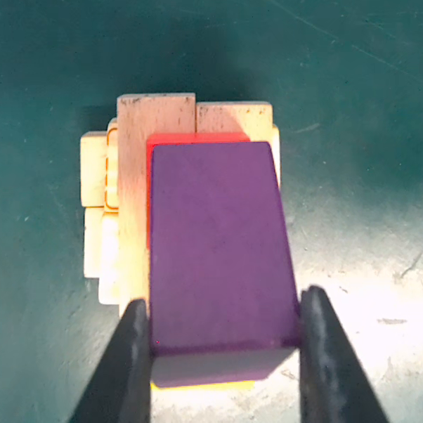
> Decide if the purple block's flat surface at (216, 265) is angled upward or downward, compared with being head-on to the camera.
up
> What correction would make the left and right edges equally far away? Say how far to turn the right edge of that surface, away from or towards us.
turn it towards us by 4 deg
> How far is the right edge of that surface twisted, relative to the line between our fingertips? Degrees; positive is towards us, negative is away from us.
-3
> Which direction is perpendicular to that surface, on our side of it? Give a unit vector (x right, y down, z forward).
[0.05, -0.37, -0.93]
